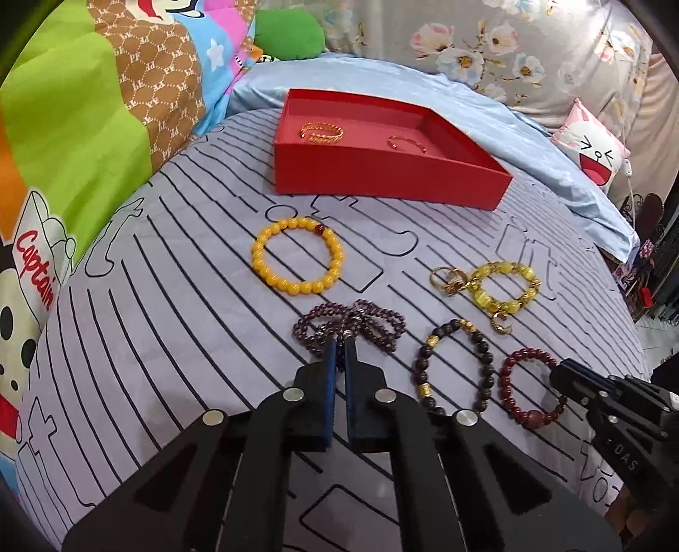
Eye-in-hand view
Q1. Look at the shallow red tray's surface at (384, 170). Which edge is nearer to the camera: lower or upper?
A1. upper

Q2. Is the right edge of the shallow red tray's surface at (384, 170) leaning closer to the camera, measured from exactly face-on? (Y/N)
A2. N

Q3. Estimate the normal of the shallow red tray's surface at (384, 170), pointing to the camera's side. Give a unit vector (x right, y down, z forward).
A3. [0.12, 0.81, -0.58]

